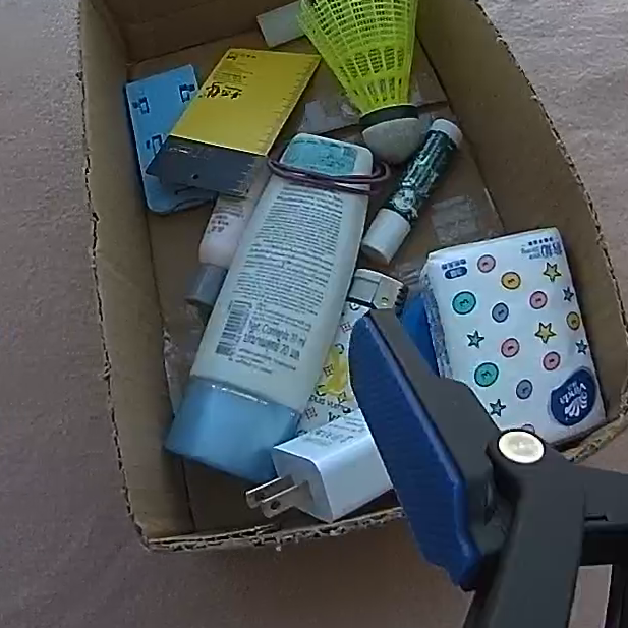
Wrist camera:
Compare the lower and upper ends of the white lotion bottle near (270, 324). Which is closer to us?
the lower end

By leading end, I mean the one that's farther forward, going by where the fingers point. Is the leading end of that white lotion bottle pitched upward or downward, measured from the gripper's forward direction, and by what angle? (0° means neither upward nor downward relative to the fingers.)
47° upward

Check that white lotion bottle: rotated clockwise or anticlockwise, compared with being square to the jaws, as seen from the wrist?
clockwise

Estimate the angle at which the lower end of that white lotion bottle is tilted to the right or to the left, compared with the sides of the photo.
18° to the left

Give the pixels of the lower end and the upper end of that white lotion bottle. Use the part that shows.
(218, 470) and (316, 176)

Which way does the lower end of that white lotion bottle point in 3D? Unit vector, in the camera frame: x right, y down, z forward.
[-0.27, 0.92, -0.29]

